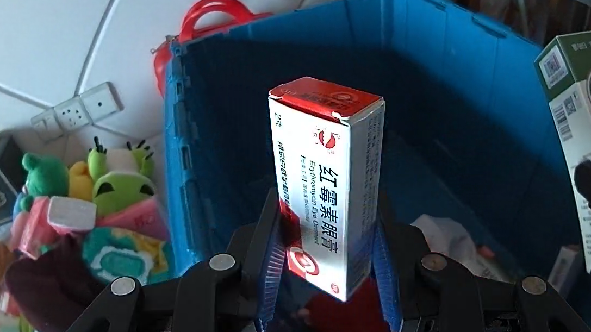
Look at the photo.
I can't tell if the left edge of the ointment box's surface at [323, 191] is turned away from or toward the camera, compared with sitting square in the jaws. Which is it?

Away from the camera

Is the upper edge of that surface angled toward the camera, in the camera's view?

Yep

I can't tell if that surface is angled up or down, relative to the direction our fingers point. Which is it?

Down

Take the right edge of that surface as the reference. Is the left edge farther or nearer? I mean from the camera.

Farther

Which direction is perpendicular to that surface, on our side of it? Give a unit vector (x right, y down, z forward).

x=-0.56, y=0.47, z=-0.68

